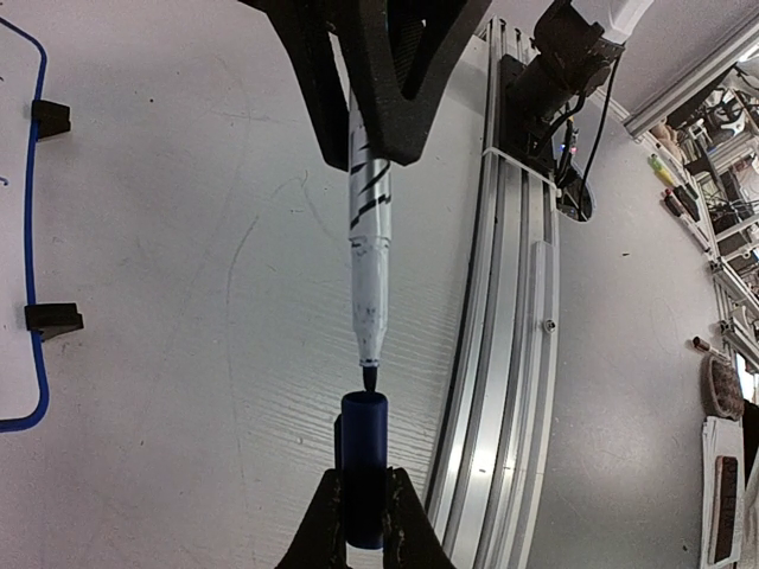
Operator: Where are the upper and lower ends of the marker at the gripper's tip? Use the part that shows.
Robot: column 363, row 92 and column 373, row 390
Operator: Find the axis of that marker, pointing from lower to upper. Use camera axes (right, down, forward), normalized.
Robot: [-0.04, -1.00, 0.01]
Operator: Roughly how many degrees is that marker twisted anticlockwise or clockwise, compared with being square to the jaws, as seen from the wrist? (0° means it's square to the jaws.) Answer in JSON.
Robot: {"direction": "anticlockwise", "degrees": 2}
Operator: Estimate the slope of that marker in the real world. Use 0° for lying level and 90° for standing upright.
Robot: 19 degrees.
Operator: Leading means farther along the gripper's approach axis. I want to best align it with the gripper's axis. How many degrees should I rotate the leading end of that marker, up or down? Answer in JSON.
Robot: {"turn": "down", "degrees": 63}
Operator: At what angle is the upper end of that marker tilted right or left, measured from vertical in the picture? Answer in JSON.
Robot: {"direction": "left", "degrees": 2}
